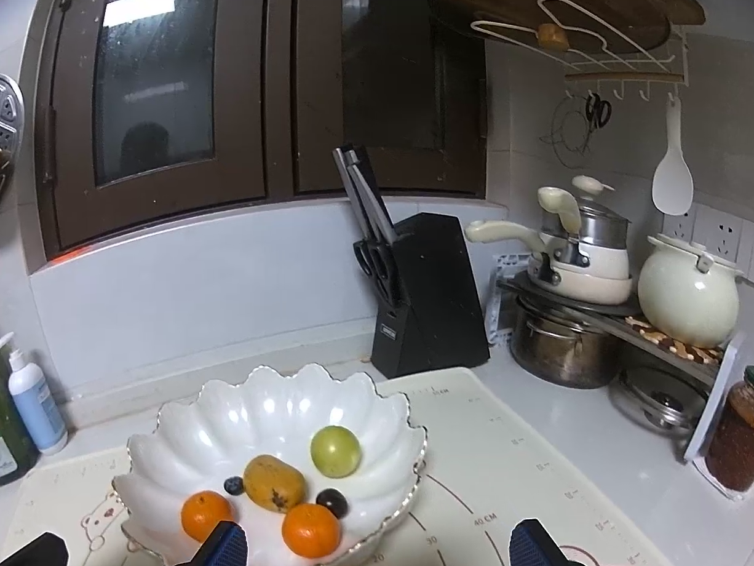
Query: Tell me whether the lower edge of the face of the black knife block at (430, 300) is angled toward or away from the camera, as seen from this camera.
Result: away from the camera
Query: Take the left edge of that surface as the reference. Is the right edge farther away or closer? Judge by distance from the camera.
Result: farther away
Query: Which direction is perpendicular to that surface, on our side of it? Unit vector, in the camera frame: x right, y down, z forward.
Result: (0.41, 0.22, -0.89)
